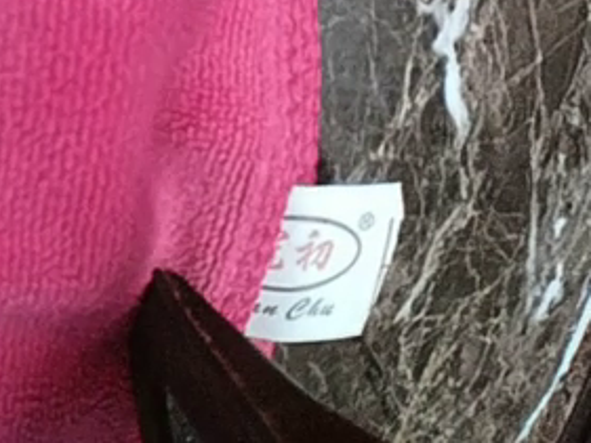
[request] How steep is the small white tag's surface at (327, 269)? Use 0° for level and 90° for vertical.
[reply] 4 deg
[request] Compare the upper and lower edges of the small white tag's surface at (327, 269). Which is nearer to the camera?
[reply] The upper edge
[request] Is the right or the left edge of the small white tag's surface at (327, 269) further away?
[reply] The right edge
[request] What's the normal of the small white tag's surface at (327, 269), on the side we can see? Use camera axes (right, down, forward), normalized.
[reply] (0.55, 0.33, -0.76)
